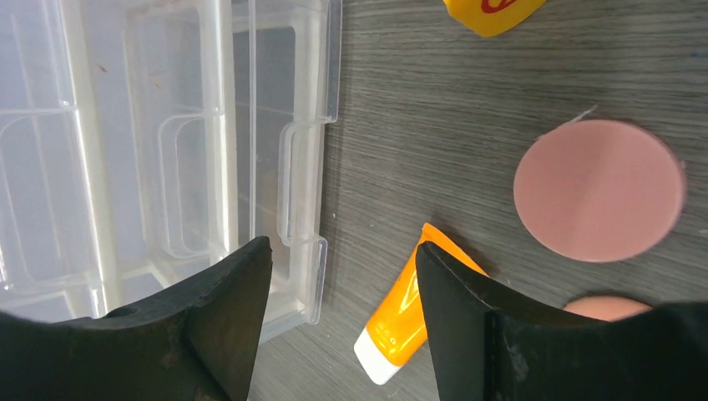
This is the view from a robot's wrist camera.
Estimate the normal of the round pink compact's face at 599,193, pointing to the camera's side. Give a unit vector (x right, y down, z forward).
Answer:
[-0.68, 0.18, -0.71]
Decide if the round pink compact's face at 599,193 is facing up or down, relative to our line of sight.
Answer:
down
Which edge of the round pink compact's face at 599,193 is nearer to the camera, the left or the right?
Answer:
right
